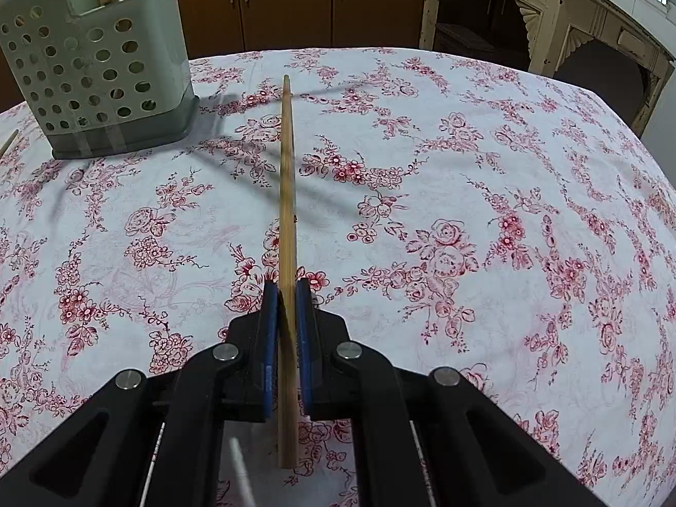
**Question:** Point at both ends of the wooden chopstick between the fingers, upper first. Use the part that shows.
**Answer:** (x=287, y=75) and (x=288, y=468)

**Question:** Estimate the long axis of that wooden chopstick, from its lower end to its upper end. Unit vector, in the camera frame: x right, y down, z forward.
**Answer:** [-0.10, -0.85, 0.52]

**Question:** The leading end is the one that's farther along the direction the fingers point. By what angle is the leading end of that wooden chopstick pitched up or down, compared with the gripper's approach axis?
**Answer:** Up by 35 degrees

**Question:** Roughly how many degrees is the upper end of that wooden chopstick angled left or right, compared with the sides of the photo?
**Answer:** 0 degrees

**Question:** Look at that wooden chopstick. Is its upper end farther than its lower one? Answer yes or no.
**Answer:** Yes

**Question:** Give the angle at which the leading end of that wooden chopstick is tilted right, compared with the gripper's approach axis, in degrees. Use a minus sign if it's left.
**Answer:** 0

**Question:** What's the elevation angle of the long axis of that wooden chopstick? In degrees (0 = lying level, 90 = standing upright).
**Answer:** 0 degrees

